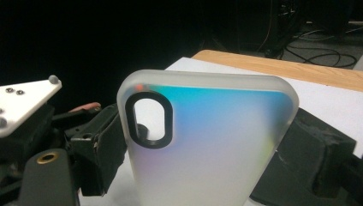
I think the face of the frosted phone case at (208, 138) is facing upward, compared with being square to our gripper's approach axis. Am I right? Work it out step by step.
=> Normal (right, down, forward): (-0.01, 0.55, -0.84)
Fingers: (-0.01, -0.31, 0.95)
Result: No.
